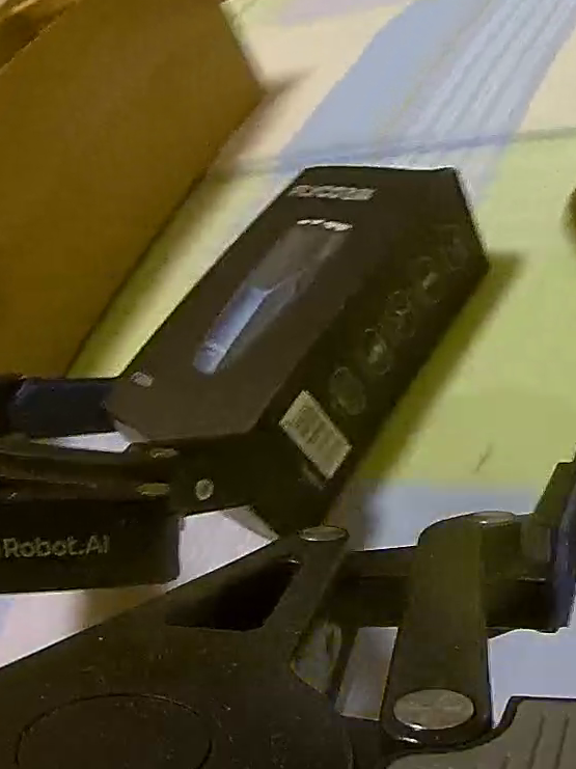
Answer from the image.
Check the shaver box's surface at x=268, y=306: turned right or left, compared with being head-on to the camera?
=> left
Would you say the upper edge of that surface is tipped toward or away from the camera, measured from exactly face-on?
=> away from the camera
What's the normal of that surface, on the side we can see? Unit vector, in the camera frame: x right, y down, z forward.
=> (-0.48, -0.62, -0.61)
